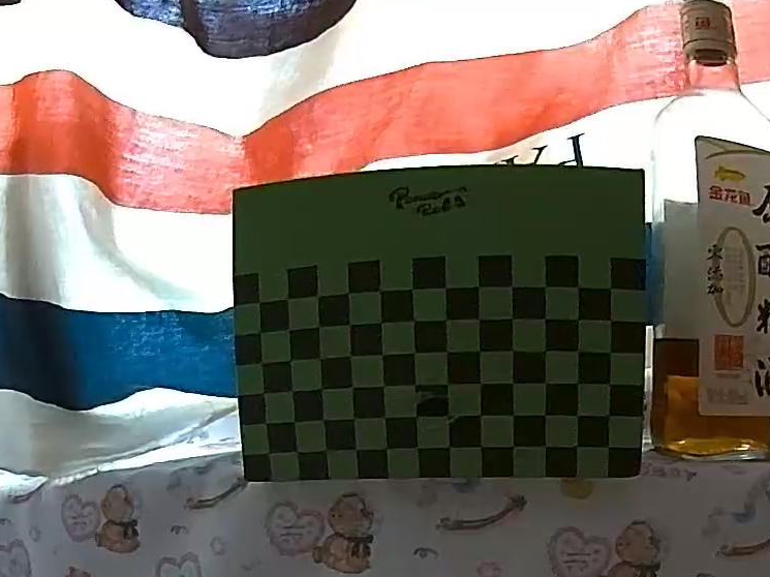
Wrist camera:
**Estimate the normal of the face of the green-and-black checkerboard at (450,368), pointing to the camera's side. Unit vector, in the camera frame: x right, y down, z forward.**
[-0.18, -0.05, -0.98]

